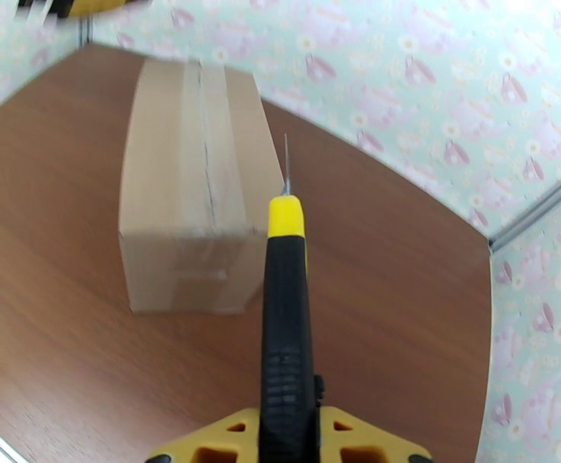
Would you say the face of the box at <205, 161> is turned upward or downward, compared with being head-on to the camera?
up

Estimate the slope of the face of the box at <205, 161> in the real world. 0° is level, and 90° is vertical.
2°

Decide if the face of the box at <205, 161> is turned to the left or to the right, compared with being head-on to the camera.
right

